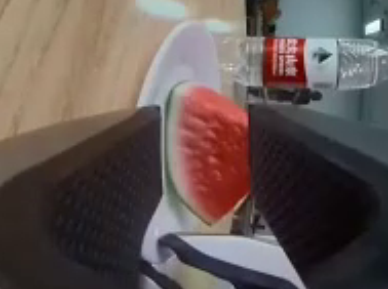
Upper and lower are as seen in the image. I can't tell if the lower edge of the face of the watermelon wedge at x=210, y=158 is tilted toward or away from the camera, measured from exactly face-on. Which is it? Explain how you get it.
Normal (right, down, forward): x=-0.05, y=0.46, z=-0.89
Result: Away.
